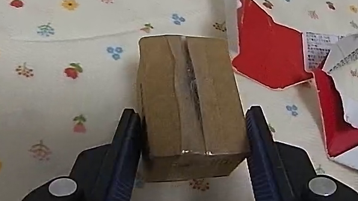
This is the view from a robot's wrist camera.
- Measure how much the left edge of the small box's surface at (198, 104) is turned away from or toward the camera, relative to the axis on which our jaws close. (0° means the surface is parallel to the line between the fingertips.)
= toward by 13 degrees
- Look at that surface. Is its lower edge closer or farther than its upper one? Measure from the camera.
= closer
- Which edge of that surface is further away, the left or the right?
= right
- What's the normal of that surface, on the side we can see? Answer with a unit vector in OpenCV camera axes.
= x=0.21, y=-0.47, z=-0.86
